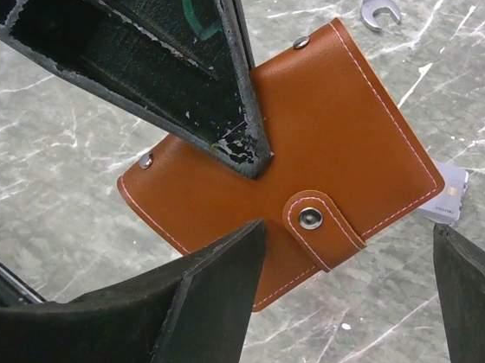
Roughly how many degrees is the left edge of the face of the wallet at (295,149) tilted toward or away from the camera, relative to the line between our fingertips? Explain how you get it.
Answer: Normal (right, down, forward): (-0.18, 0.31, -0.93)
Line between the fingertips: (0.95, 0.00, -0.31)
Result: toward by 7°
